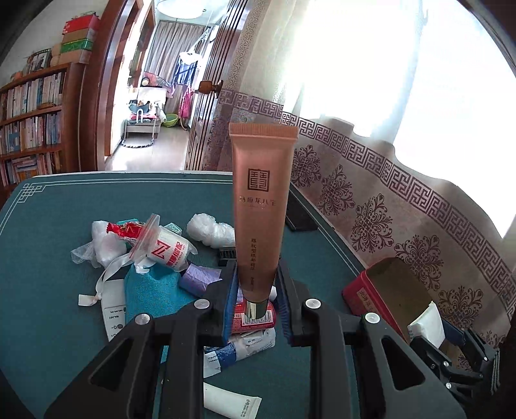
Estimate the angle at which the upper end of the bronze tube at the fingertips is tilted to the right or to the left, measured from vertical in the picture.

3 deg to the right.

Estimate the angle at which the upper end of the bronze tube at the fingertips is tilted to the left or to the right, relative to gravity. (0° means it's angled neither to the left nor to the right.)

17 deg to the left.

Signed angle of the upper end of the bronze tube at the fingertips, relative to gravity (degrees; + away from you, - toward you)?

2

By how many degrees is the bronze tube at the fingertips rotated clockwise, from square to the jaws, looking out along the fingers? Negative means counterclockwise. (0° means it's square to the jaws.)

1

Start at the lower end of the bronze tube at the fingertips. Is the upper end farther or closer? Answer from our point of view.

Closer.

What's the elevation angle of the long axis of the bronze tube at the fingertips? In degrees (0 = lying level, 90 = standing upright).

73 deg.

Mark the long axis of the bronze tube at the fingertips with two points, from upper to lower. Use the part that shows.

x=263, y=123 and x=254, y=317

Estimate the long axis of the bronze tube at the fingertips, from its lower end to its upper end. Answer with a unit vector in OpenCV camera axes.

[0.04, -0.88, -0.47]

